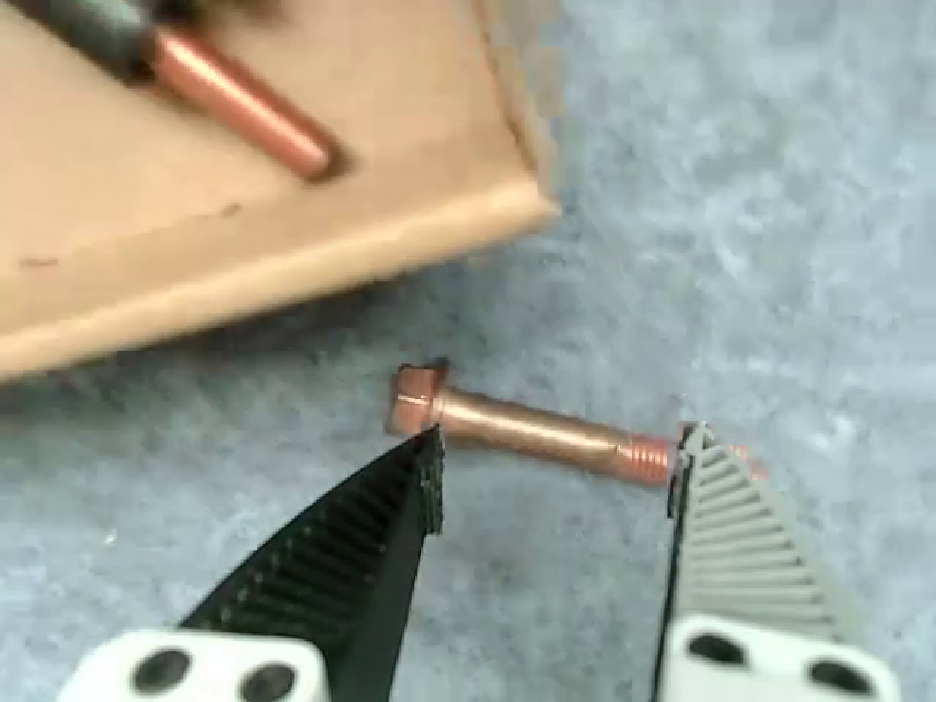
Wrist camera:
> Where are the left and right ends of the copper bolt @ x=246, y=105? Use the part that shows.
x=149, y=39 and x=332, y=164
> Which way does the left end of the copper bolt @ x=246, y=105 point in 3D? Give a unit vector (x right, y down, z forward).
[-0.82, -0.54, -0.17]
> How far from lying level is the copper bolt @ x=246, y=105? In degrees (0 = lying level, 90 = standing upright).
2 degrees
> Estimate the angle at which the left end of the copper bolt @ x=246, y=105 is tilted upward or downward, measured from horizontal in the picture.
34 degrees up
